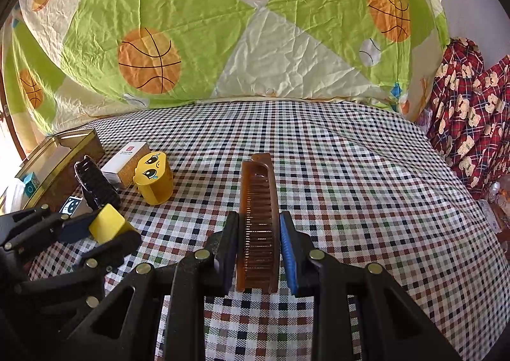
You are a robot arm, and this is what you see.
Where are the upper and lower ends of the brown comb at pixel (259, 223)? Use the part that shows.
(258, 153) and (259, 293)

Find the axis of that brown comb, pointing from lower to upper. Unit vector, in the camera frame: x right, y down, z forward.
[0.01, -0.85, 0.52]

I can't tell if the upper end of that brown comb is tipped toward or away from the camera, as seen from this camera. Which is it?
away

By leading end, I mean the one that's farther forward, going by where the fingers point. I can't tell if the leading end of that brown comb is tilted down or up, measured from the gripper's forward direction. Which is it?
up

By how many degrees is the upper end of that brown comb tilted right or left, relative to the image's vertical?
0 deg

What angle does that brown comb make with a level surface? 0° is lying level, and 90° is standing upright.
15 deg

